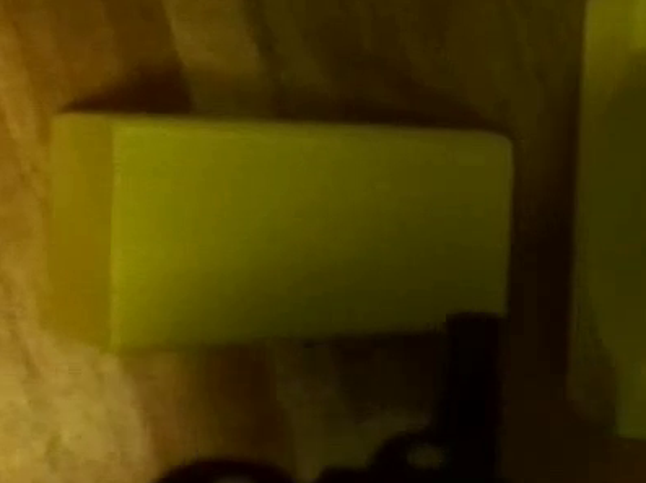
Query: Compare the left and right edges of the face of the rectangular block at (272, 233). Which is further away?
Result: right
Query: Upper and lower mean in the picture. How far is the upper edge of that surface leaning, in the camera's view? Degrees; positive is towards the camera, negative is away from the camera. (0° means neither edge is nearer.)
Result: 6
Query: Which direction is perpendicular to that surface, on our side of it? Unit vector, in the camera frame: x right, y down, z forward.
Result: [0.47, 0.09, -0.88]
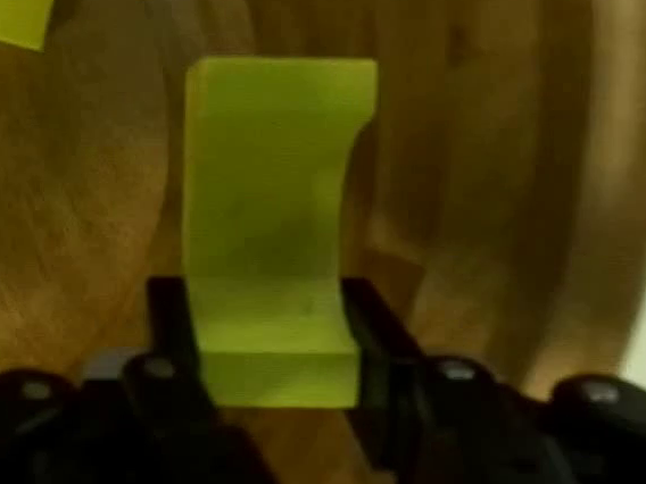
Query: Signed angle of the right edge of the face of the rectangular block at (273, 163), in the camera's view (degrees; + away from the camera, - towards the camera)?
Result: 5
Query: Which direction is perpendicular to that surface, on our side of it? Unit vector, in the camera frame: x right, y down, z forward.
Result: [0.15, 0.19, -0.97]
